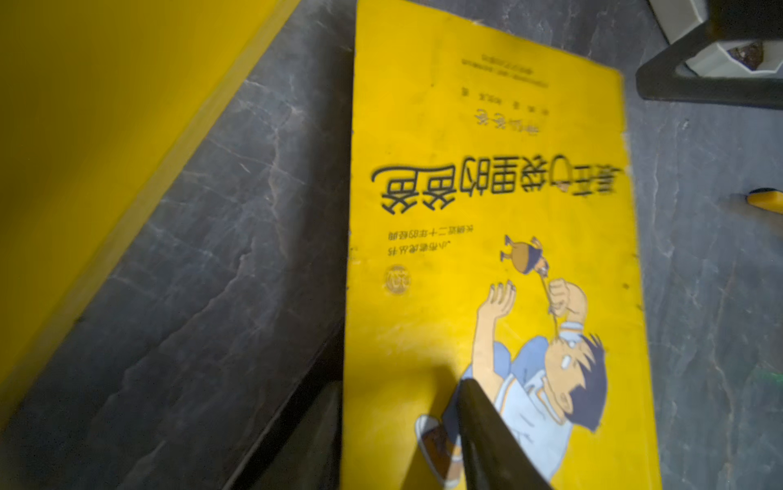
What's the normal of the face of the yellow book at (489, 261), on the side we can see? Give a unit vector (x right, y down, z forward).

(0.30, -0.13, -0.95)

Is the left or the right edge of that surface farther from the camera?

right

